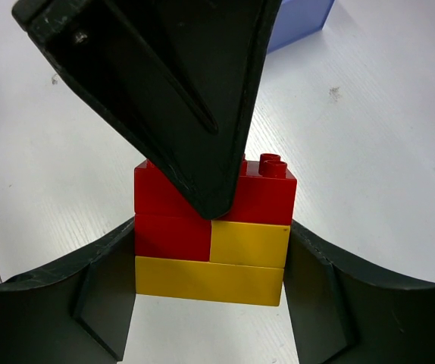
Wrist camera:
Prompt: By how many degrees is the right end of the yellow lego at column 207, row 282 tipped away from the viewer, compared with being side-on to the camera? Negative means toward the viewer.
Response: 0

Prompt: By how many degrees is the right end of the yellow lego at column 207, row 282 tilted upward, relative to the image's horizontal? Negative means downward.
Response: -5

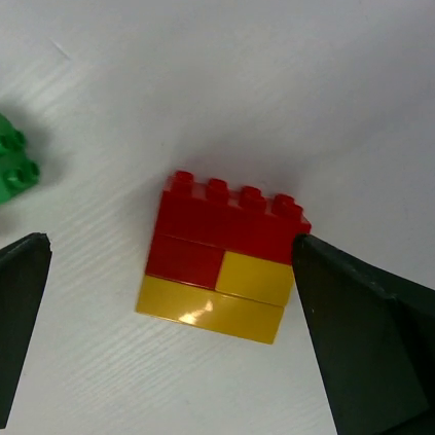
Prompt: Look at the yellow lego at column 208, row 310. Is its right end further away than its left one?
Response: yes

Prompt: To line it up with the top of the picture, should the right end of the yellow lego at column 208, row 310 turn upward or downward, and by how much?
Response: turn it up by 16 degrees

